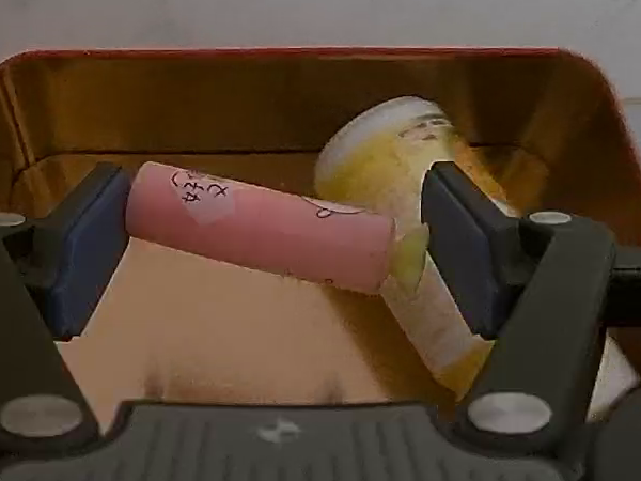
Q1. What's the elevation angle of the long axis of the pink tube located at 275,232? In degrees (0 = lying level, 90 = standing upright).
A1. 2 degrees

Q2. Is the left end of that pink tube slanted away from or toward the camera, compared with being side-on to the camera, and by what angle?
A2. 0 degrees

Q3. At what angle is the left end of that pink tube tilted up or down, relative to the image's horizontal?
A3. Up by 14 degrees

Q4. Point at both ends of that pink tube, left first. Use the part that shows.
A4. 129,192 and 423,265

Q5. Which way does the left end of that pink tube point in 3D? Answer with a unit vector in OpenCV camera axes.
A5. x=-0.97, y=-0.24, z=-0.05

